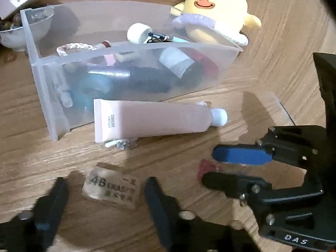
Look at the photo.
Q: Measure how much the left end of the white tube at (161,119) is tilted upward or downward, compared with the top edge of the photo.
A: Downward by 1 degree.
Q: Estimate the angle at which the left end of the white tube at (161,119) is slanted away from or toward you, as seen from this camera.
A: Toward me by 37 degrees.
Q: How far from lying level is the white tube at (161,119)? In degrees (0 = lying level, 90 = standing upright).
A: 5 degrees.
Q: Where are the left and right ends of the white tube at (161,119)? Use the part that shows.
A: (94,121) and (227,119)
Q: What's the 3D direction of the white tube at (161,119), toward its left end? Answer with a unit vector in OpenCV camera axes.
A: (-0.83, 0.03, -0.56)
